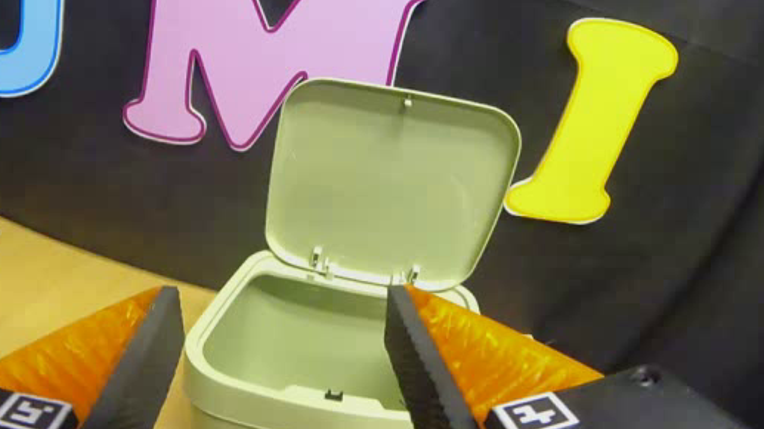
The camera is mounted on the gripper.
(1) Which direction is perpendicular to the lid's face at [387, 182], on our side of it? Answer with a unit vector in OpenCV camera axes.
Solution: [-0.09, 0.48, -0.87]
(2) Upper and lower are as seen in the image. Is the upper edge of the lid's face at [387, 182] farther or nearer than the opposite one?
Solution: nearer
